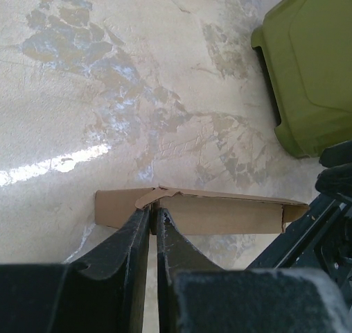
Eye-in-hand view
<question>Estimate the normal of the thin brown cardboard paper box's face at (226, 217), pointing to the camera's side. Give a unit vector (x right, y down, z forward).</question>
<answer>[0.53, 0.11, -0.84]</answer>
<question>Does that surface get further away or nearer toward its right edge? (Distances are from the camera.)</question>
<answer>Further away.</answer>
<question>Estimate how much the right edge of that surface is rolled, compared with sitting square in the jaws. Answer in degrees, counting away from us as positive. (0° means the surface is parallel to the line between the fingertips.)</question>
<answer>29</answer>
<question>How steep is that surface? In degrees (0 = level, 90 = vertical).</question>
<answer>20 degrees.</answer>
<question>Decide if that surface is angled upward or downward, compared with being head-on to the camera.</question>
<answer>Downward.</answer>
